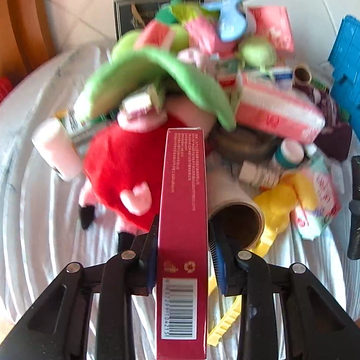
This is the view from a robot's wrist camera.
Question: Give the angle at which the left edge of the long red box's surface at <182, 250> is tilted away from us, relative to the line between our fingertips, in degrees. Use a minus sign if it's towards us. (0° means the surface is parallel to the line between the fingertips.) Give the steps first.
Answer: Normal (right, down, forward): x=-0.07, y=-0.50, z=-0.86
Line between the fingertips: x=1.00, y=0.01, z=-0.01
Result: 4

